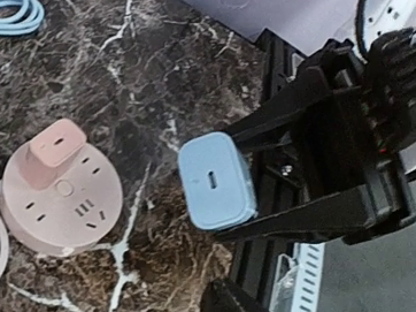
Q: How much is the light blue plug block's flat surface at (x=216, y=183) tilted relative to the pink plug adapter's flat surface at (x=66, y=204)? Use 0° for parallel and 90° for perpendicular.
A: 50°
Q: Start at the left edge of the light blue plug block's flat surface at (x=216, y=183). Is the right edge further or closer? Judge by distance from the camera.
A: Closer
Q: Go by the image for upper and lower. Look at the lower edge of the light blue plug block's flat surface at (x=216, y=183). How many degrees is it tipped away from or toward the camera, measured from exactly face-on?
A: 8° toward the camera
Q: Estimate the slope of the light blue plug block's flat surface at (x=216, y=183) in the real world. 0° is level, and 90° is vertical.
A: 50°
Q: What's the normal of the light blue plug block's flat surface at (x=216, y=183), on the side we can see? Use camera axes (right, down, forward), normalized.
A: x=-0.23, y=-0.21, z=-0.95
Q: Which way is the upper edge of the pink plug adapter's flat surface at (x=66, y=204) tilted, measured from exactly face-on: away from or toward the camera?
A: Away from the camera
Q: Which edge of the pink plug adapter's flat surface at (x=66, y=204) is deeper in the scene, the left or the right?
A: The right edge
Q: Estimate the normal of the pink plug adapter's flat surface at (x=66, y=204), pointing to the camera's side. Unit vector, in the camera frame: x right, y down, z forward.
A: x=0.53, y=-0.49, z=-0.69
